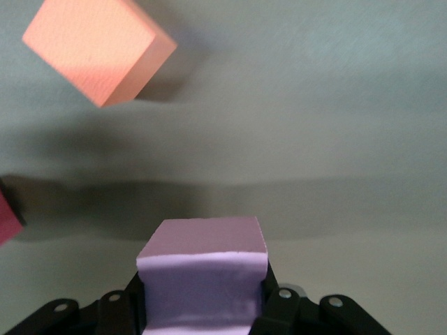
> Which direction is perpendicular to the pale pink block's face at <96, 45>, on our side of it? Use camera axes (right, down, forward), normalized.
x=0.01, y=0.43, z=-0.90
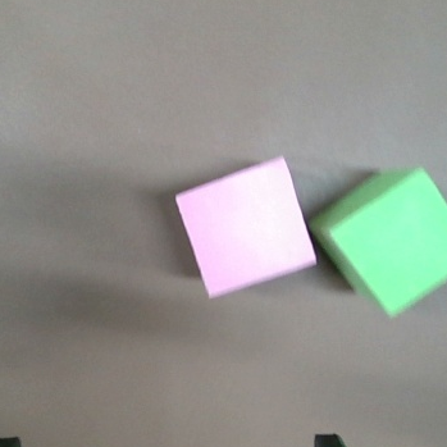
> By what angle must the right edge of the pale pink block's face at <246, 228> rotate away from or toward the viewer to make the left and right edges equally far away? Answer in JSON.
{"turn": "toward", "degrees": 4}
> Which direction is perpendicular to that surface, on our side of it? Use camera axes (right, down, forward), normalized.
x=0.02, y=0.06, z=-1.00
